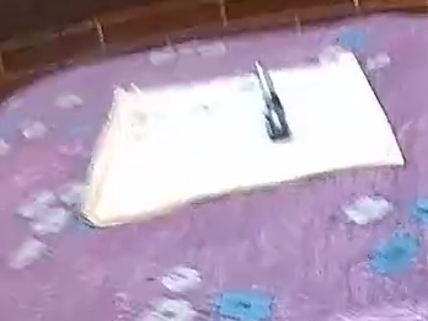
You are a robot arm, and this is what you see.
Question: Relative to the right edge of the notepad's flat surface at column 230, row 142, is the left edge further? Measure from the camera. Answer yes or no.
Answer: yes

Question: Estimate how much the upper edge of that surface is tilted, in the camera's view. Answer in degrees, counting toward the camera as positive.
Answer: -67

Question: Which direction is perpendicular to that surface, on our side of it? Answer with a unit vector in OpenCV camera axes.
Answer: x=-0.19, y=-0.89, z=-0.41

